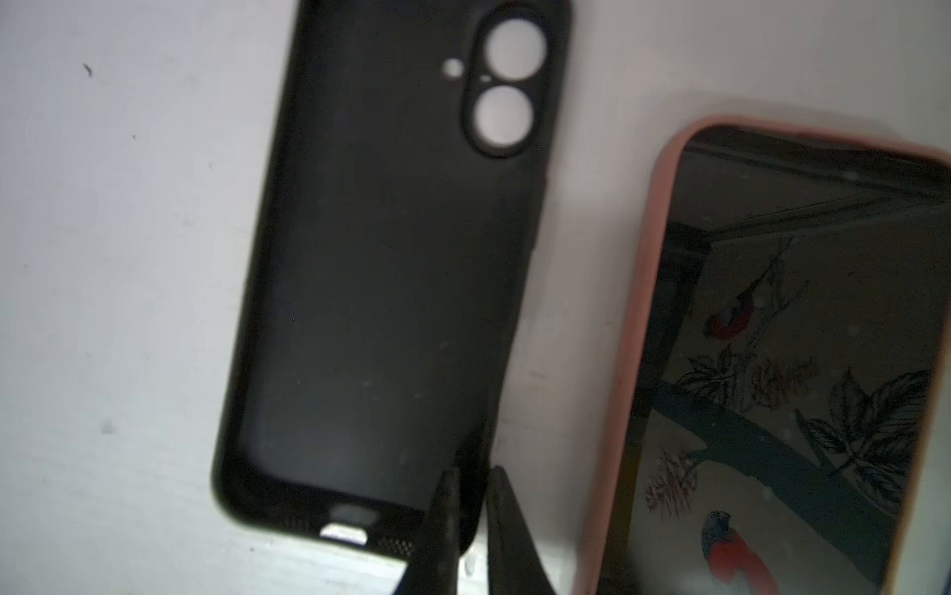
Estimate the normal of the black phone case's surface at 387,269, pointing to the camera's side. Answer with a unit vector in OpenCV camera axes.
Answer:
x=-0.06, y=0.04, z=-1.00
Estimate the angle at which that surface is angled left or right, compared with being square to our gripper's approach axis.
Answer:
5 deg left.
